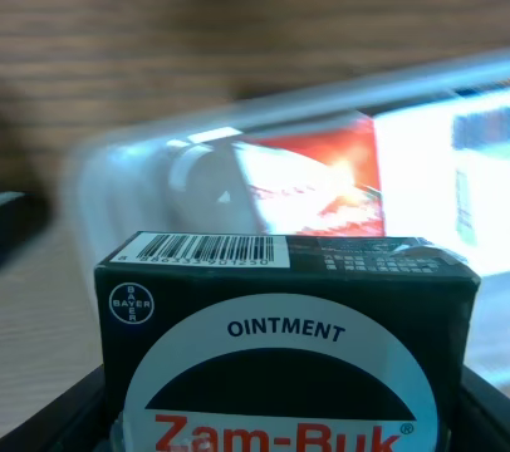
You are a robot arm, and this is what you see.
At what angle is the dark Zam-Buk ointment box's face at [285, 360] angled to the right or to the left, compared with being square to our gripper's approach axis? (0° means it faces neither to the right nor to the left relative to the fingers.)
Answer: 0 degrees
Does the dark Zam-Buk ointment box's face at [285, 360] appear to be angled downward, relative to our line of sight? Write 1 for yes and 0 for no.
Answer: 1
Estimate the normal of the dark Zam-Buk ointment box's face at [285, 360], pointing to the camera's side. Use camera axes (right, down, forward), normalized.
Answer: [-0.04, 0.19, -0.98]
